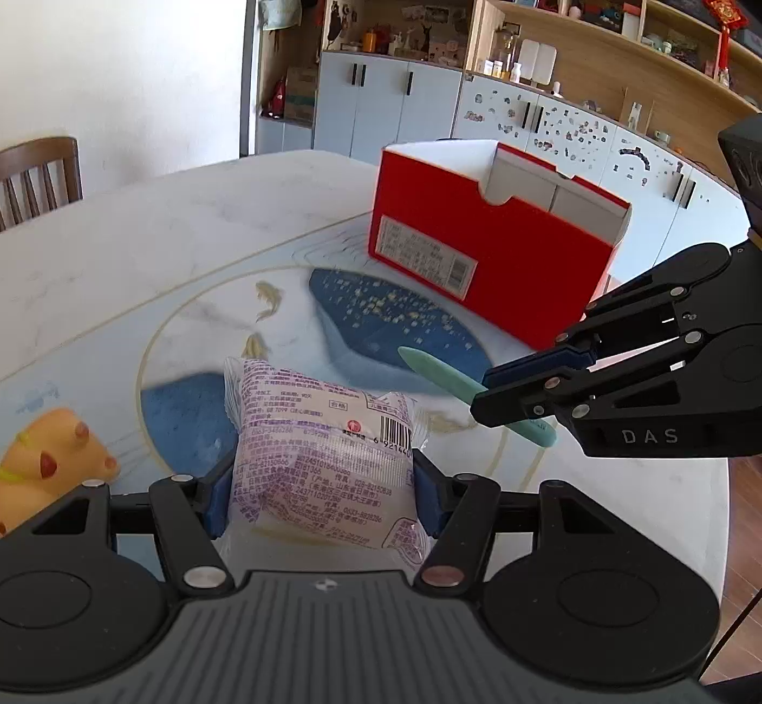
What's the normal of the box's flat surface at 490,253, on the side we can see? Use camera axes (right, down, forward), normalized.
x=-0.60, y=0.44, z=-0.67

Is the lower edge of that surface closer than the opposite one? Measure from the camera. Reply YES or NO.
NO

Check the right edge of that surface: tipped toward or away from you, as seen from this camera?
Toward.

